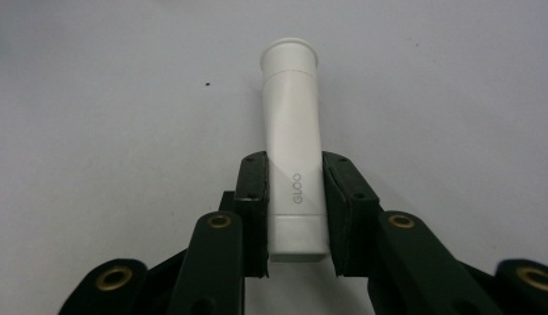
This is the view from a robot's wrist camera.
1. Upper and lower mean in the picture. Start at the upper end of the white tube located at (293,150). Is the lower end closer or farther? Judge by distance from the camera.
closer
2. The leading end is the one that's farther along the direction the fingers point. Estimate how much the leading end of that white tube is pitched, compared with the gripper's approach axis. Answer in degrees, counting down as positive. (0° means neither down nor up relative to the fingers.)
-50
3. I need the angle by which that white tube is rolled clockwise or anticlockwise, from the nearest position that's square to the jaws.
3° anticlockwise
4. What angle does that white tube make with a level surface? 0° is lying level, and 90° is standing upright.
7°
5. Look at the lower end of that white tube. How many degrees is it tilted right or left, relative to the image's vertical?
4° right
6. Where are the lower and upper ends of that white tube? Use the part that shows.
(301,260) and (285,38)
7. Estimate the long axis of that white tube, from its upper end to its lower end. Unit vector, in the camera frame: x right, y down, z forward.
[0.04, 0.93, -0.37]
